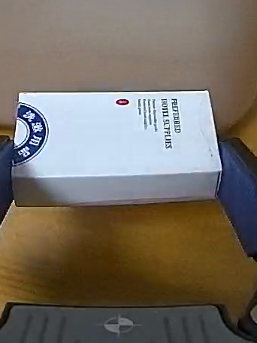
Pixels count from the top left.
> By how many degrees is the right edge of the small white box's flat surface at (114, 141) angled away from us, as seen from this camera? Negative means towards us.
1
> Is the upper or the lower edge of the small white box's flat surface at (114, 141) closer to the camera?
The lower edge.
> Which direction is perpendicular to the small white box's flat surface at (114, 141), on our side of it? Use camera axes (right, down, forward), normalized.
[0.04, -0.49, -0.87]
